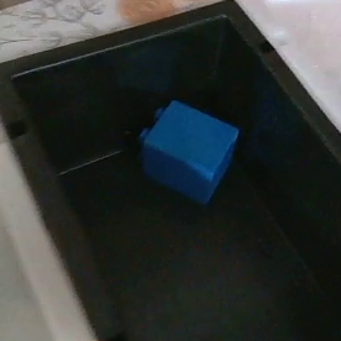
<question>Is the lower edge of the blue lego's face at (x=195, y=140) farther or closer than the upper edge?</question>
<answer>closer</answer>
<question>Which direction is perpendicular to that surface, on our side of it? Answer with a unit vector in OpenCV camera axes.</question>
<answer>[0.03, -0.50, -0.87]</answer>
